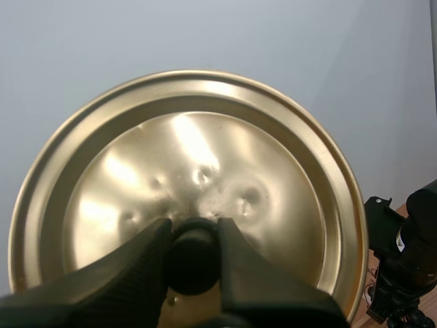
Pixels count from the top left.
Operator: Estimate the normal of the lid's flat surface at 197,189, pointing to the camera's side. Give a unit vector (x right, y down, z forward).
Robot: x=0.00, y=0.00, z=-1.00
